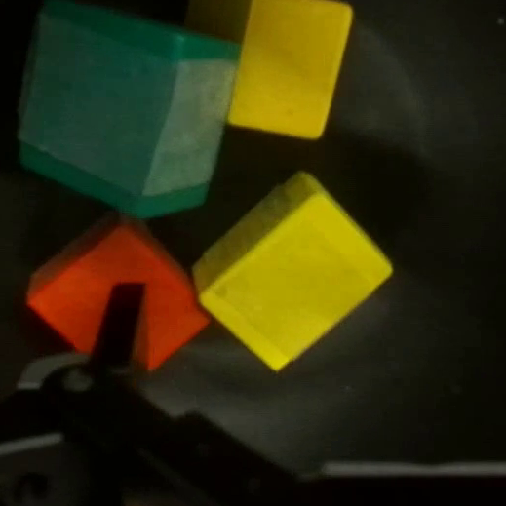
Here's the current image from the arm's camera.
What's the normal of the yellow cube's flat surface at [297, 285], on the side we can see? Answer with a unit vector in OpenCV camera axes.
[0.13, 0.35, -0.93]
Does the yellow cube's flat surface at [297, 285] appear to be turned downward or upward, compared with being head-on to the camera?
Down.
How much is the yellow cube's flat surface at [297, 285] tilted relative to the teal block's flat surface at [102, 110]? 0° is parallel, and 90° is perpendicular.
30°.
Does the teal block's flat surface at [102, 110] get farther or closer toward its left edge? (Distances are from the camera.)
Farther.
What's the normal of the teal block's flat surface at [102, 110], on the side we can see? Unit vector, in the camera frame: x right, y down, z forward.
[-0.37, 0.26, -0.89]
